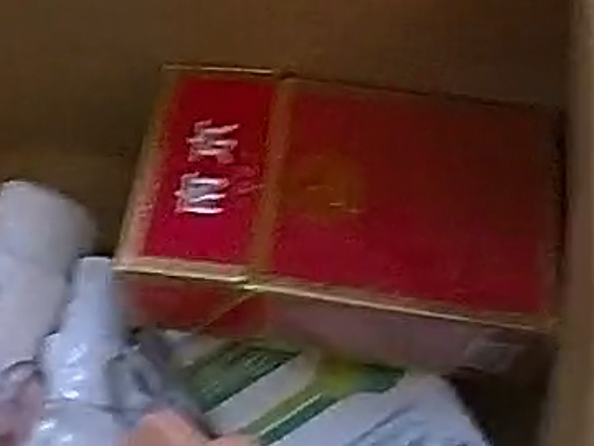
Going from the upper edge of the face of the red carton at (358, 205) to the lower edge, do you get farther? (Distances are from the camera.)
no
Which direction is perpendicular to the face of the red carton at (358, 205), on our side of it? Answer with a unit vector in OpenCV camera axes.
[0.05, -0.49, -0.87]
